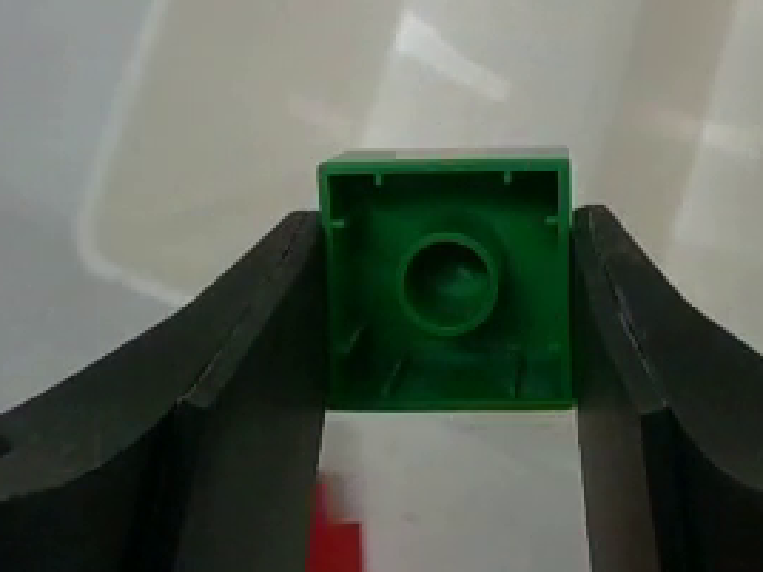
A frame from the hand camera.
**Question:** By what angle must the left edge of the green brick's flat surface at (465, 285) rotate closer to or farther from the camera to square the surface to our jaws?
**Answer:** Turn it closer to the camera by 3 degrees

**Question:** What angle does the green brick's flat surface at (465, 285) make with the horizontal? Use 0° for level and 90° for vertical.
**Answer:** 29 degrees

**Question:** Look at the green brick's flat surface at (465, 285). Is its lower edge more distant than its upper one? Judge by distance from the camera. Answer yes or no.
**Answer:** Yes

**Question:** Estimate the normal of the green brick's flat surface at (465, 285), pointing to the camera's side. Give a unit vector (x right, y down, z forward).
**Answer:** [-0.16, 0.21, -0.97]

